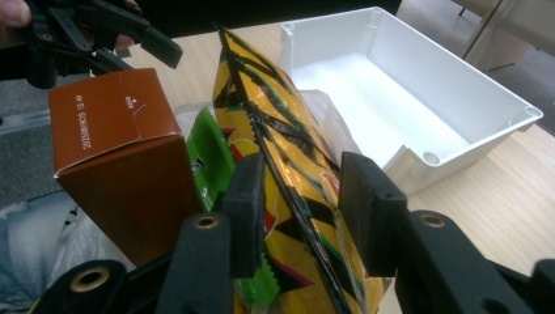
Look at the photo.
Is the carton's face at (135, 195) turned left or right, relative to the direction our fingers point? right
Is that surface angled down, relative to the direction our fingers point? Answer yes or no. yes
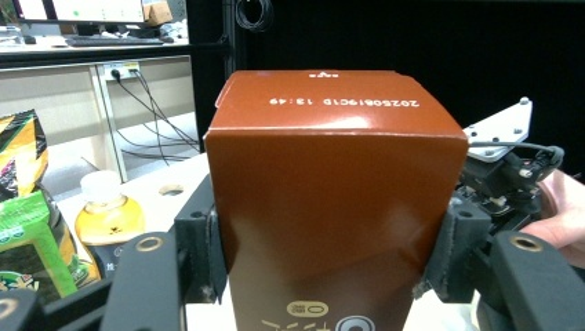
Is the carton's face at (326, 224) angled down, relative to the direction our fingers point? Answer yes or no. yes
